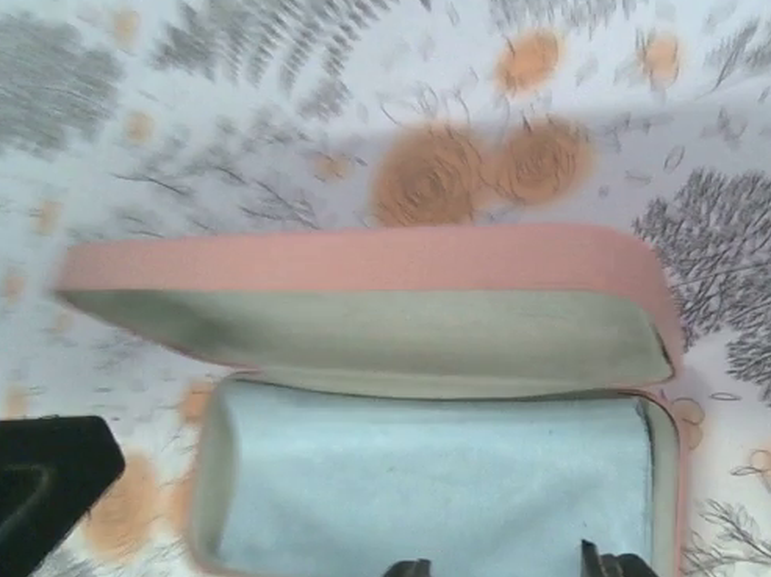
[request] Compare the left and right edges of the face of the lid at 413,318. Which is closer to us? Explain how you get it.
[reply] Normal (right, down, forward): [-0.18, 0.93, -0.32]
Result: the right edge
